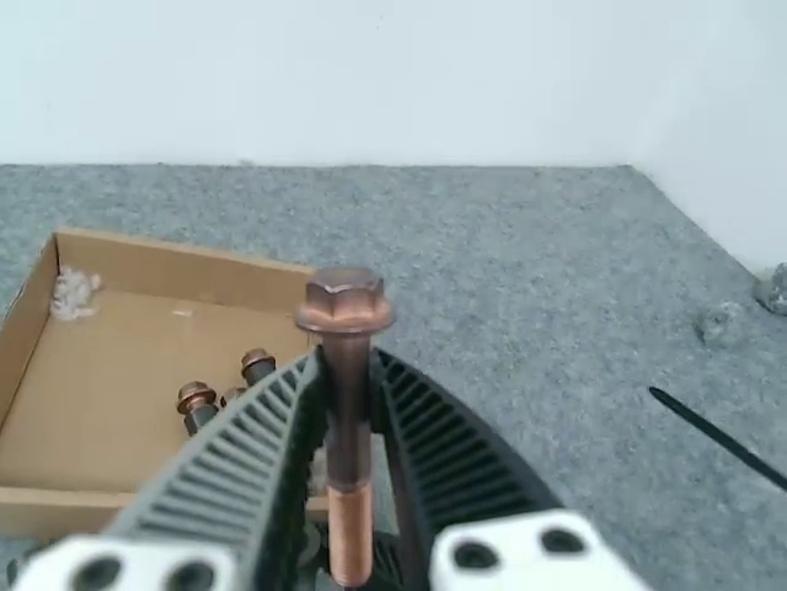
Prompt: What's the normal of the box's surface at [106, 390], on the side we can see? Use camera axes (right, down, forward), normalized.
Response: [0.33, -0.67, -0.67]

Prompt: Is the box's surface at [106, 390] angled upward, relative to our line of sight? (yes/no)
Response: yes

